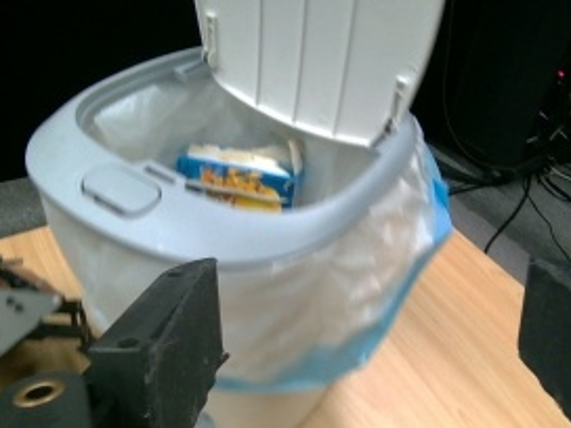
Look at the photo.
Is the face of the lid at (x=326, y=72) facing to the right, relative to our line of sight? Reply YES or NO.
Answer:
NO
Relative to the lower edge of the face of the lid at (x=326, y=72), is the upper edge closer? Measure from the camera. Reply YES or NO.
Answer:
YES
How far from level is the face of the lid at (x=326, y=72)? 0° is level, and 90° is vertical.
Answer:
86 degrees
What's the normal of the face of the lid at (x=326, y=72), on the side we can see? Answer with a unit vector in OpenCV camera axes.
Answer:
(-0.57, 0.47, -0.67)
